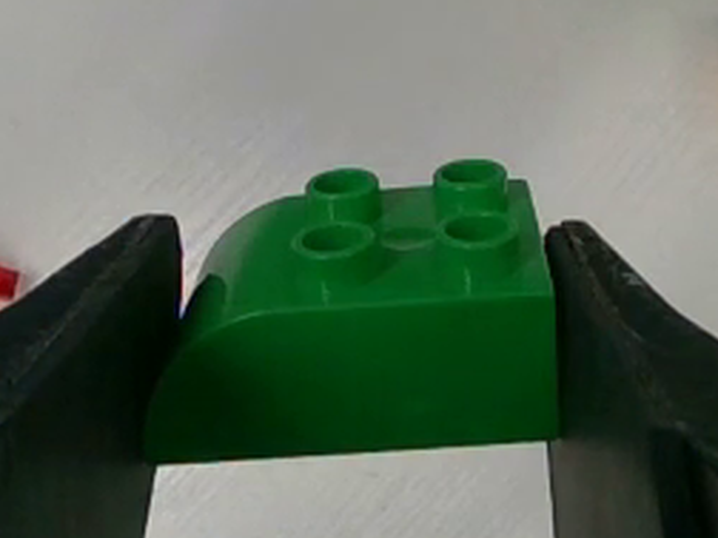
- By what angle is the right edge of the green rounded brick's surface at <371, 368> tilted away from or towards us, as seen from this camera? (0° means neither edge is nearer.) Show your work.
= Normal (right, down, forward): x=-0.04, y=0.39, z=-0.92
Result: 2° towards
